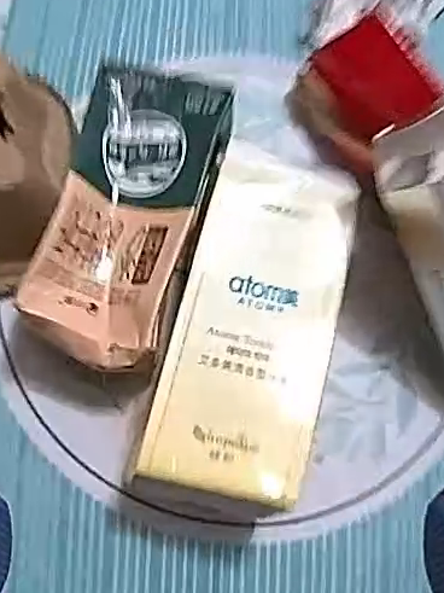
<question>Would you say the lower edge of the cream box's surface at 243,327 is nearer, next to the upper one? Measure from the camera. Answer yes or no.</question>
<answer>yes</answer>
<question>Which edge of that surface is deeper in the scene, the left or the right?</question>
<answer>the right edge</answer>
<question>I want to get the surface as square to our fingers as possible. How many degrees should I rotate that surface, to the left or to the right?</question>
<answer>turn it to the left by 7 degrees</answer>
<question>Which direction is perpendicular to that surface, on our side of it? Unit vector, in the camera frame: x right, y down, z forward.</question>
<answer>(0.11, -0.33, -0.94)</answer>
